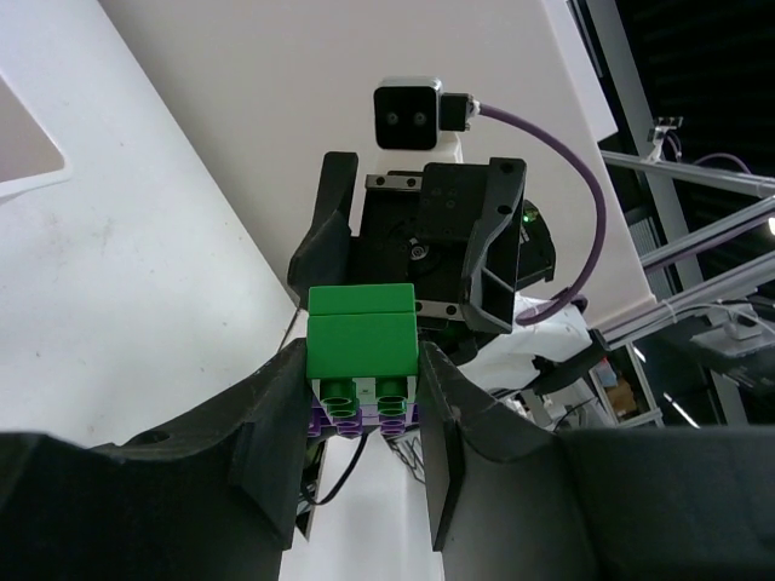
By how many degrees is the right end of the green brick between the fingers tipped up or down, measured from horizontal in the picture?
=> 1° up
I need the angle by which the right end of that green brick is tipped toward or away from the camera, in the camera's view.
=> 3° toward
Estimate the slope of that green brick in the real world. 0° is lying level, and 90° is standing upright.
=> 63°
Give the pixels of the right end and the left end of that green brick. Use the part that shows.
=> (414, 298) and (309, 301)
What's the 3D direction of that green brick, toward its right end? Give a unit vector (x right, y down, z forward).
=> [1.00, -0.03, -0.01]
